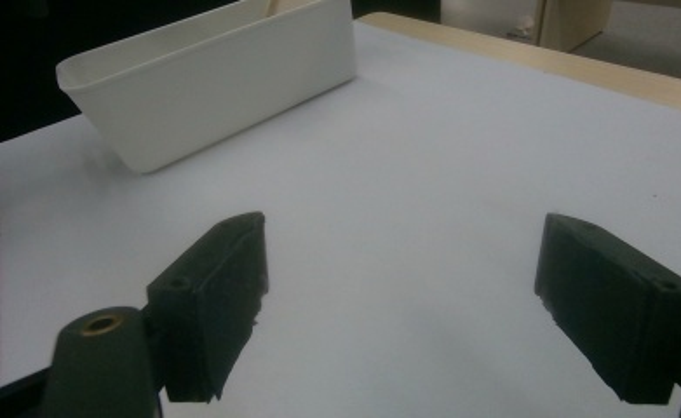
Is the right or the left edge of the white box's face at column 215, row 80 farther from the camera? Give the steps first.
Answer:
Normal (right, down, forward): [0.55, 0.52, -0.66]
Result: The right edge.
